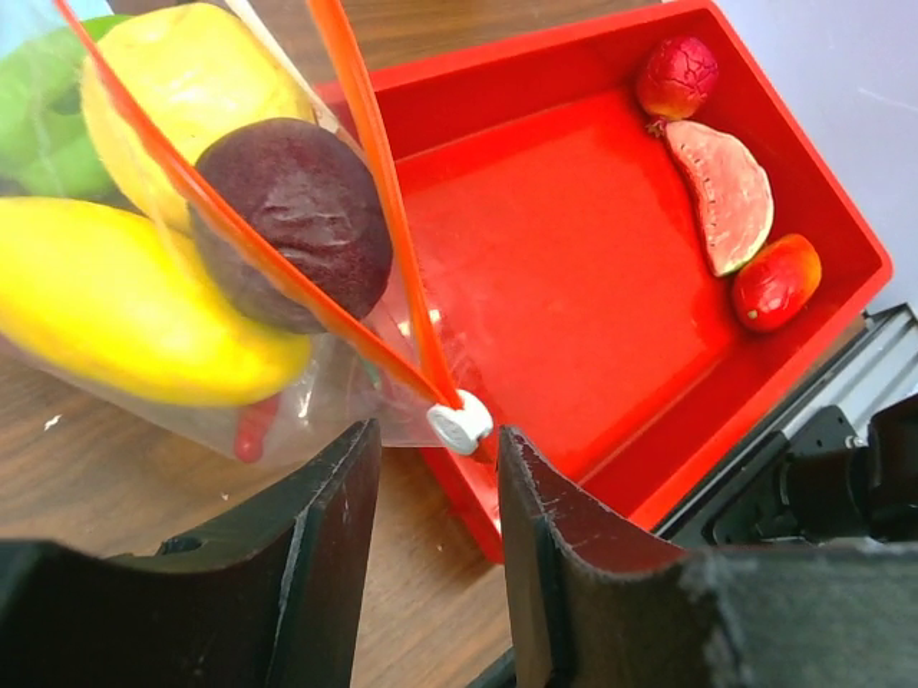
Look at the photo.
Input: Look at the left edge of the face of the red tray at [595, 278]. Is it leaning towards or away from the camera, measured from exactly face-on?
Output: towards the camera
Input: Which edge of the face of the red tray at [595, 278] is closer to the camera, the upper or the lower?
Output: the lower edge
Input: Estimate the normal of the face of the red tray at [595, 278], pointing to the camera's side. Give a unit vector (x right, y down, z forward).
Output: (0.38, -0.31, -0.87)
